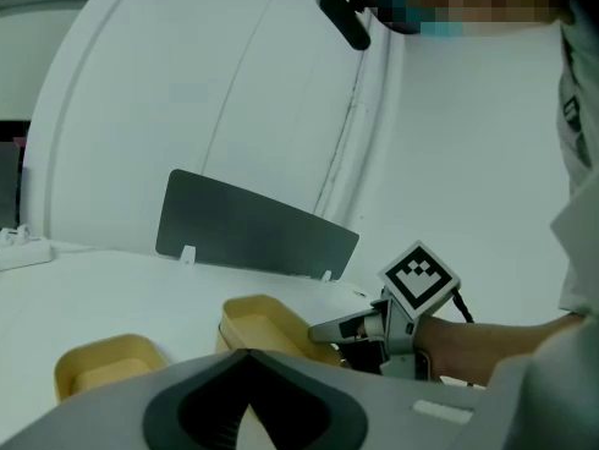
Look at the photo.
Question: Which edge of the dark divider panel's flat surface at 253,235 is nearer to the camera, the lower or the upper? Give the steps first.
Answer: Normal (right, down, forward): [0.58, 0.28, -0.77]
Result: Upper

